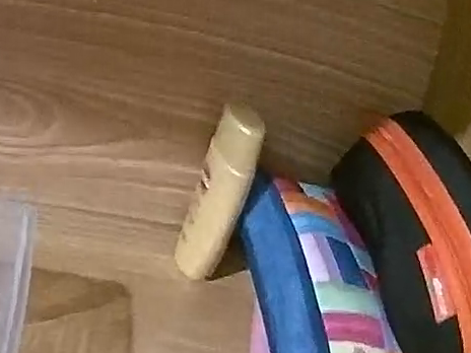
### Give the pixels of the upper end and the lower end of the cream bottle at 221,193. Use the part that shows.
249,107 and 188,277

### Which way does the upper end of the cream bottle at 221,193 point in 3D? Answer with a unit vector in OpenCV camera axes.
x=0.32, y=-0.83, z=-0.45

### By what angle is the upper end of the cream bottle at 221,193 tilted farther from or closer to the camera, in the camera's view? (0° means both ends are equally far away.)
Closer by 29°.

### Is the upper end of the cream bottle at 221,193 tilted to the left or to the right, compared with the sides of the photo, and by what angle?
Right by 19°.

